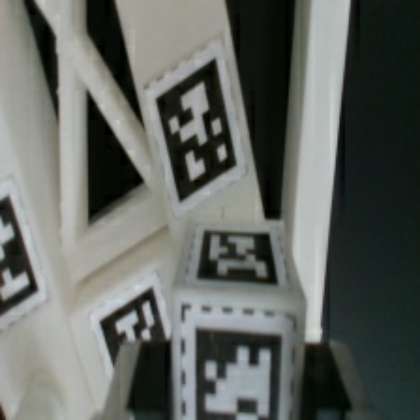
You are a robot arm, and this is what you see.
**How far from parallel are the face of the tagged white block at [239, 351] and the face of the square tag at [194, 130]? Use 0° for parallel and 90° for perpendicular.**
3 degrees

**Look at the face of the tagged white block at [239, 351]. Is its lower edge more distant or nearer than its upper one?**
more distant

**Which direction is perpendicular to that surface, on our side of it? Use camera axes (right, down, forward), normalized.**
(-0.05, 0.25, -0.97)

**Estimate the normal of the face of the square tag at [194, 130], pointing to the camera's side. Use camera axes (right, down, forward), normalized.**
(-0.02, 0.29, -0.96)

